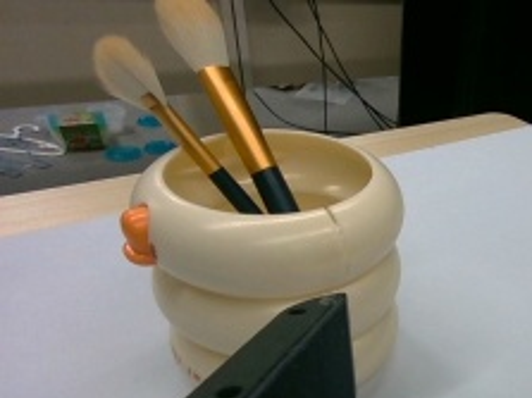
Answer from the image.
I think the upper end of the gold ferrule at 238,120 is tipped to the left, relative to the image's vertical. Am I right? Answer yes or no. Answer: Yes
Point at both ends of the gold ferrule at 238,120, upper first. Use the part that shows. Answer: 210,66 and 264,170
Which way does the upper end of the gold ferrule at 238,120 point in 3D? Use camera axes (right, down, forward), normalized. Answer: [-0.42, -0.91, 0.05]
